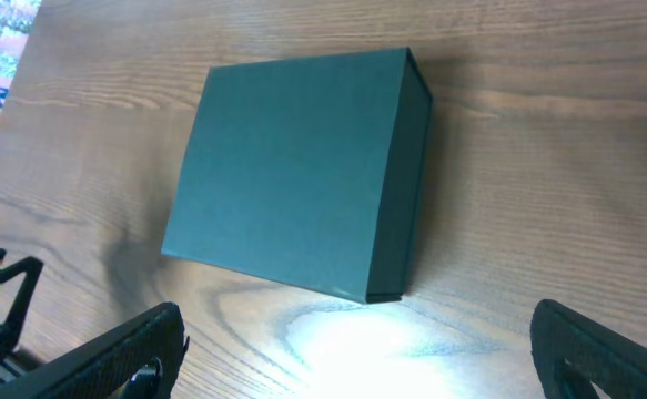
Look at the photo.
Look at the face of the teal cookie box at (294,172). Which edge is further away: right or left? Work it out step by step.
Normal (right, down, forward): [-0.49, -0.21, -0.84]
Result: The left edge
